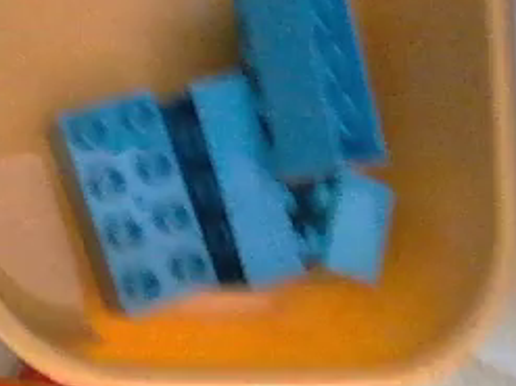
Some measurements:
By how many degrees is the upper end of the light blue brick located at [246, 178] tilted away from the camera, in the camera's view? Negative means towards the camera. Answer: -2
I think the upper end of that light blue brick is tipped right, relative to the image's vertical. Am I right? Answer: No
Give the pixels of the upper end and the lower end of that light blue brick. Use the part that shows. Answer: [214, 76] and [278, 283]
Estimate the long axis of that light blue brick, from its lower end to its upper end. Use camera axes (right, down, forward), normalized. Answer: (-0.29, -0.96, -0.06)
